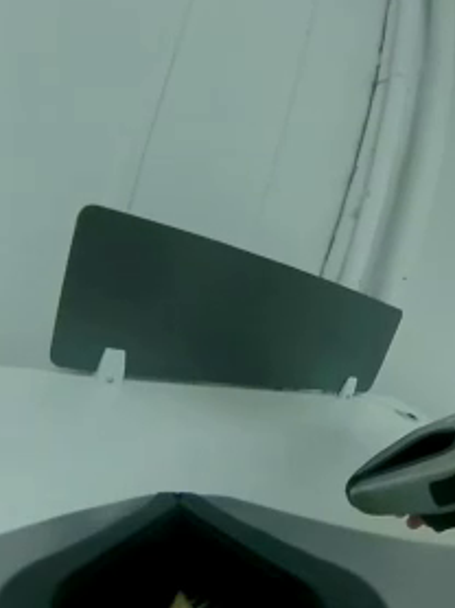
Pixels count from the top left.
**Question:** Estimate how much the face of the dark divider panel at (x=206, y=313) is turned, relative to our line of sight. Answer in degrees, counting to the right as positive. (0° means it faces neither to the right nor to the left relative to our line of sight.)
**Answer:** 28

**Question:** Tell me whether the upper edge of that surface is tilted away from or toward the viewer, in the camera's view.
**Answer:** Toward the viewer.

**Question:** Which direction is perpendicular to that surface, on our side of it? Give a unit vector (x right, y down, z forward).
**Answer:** (0.50, 0.30, -0.81)

